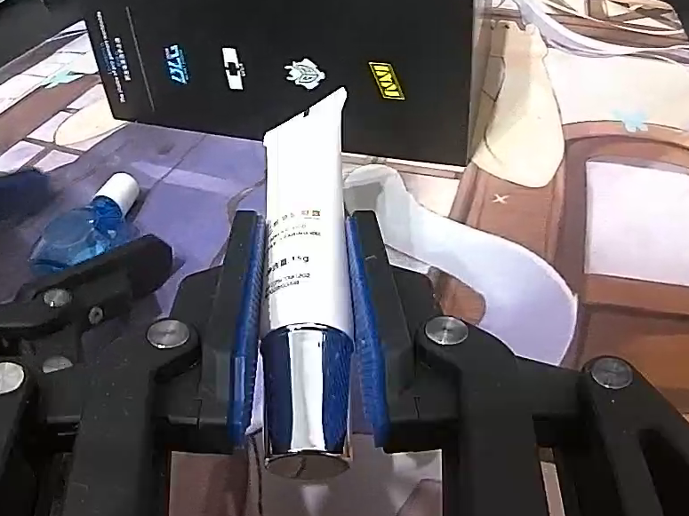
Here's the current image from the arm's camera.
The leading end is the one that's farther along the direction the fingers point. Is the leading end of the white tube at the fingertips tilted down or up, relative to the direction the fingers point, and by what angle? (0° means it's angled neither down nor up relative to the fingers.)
Up by 17 deg

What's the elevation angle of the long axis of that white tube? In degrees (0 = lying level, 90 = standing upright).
3 deg

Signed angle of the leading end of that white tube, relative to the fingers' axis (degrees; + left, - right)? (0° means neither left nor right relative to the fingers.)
1

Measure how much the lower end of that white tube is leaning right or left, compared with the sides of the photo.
Right by 1 deg

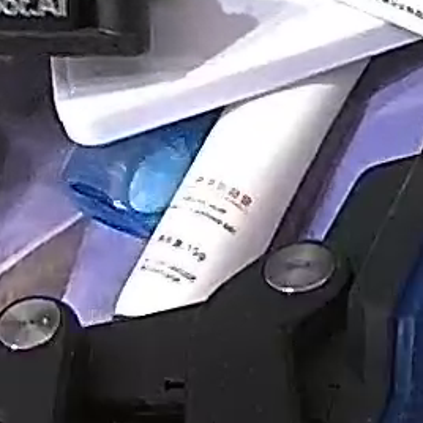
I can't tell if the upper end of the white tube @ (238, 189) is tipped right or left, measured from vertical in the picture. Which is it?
Right

